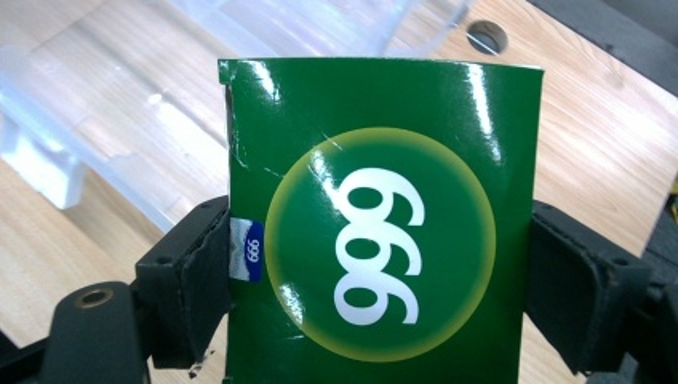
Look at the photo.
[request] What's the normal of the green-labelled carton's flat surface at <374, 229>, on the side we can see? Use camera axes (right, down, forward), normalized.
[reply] (-0.02, 0.11, -0.99)
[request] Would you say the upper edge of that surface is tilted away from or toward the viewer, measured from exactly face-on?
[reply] toward
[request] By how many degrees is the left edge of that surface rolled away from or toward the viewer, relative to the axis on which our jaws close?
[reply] away by 2°
